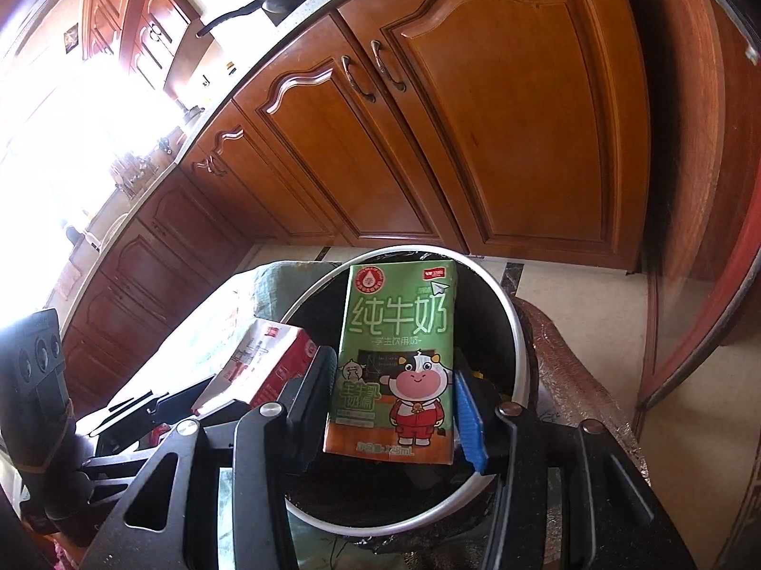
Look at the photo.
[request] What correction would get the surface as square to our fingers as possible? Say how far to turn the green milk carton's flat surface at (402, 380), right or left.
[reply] Turn it 15° right
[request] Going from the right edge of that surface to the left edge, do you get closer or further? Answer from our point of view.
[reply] Further
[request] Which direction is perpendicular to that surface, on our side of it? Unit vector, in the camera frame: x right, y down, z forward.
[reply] (-0.21, -0.41, -0.89)
